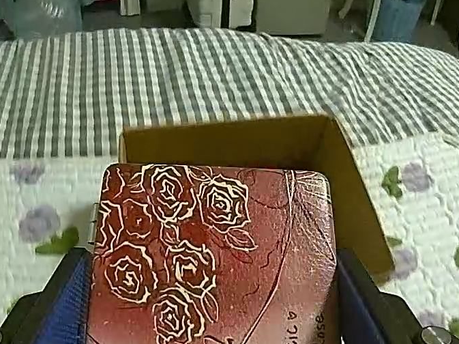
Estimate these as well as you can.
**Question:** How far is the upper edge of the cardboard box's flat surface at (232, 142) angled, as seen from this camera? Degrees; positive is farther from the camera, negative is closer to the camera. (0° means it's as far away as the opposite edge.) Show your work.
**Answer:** Normal (right, down, forward): (0.22, 0.74, -0.64)
Result: -45

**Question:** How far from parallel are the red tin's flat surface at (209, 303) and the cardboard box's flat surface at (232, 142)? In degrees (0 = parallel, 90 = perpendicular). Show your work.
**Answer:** Normal (right, down, forward): (0.08, -0.37, -0.92)
Other normal: (0.22, 0.74, -0.64)
Result: 70 degrees

